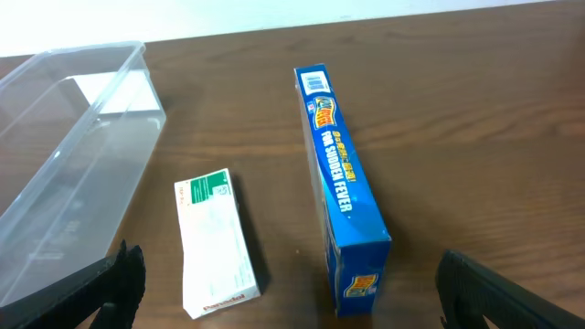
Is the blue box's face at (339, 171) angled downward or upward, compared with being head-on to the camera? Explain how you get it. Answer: Normal (right, down, forward): (-0.10, -0.71, -0.70)
Result: Up
